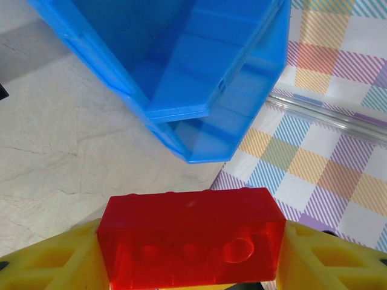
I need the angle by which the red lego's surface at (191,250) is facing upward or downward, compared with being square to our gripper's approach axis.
Up by 9 degrees
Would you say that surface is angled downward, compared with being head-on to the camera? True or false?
True
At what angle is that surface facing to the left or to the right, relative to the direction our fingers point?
Right by 4 degrees
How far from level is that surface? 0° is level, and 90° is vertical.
52 degrees
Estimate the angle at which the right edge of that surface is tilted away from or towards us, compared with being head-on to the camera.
Away by 6 degrees
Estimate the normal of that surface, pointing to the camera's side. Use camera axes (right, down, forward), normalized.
(0.09, 0.29, -0.95)
